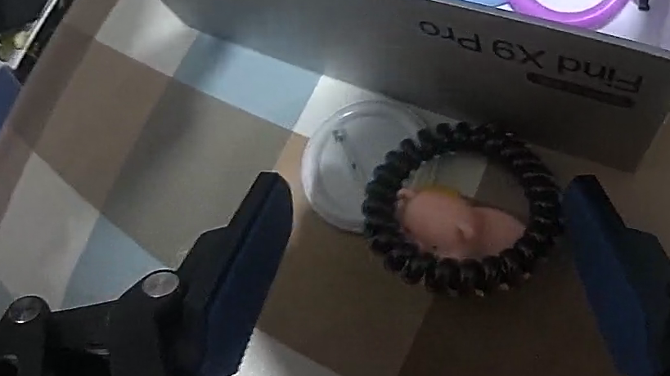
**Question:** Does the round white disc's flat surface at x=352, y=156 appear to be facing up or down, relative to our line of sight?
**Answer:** Up.

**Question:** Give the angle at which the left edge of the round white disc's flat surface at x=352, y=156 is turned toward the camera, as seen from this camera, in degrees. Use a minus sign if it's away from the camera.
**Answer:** -20

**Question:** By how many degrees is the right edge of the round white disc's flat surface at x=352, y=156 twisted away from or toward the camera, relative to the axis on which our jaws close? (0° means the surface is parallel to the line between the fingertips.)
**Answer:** 11° toward.

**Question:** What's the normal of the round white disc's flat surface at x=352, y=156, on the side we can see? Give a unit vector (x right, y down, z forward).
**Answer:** x=-0.36, y=-0.28, z=-0.89

